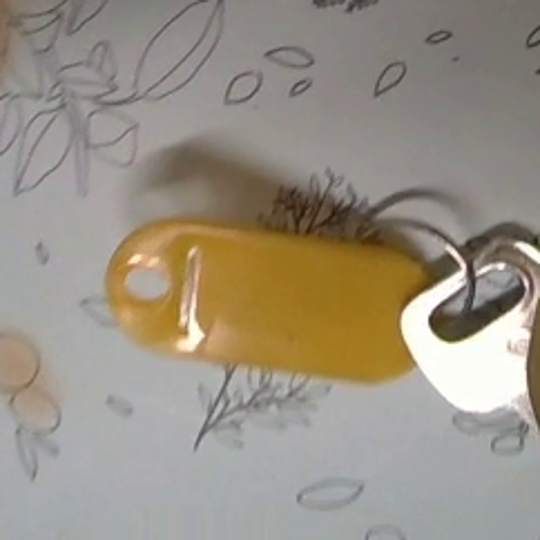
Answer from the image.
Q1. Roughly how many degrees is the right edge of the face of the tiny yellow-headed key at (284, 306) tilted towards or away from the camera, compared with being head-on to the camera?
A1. away by 3 degrees

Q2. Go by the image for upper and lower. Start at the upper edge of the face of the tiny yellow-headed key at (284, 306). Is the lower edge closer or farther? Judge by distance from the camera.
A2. farther

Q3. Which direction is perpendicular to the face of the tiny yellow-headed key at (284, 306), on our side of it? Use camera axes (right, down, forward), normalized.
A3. [0.04, 0.45, -0.89]

